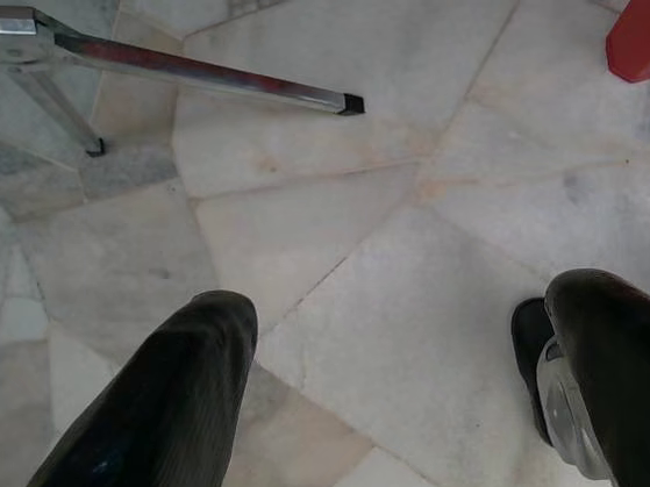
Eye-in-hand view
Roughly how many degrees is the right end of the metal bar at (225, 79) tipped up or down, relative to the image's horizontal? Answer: down by 12°
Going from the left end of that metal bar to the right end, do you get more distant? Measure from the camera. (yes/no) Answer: yes
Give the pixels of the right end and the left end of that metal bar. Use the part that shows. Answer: (364, 107) and (55, 44)
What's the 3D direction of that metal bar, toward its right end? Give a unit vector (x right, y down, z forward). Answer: x=0.77, y=-0.06, z=0.64
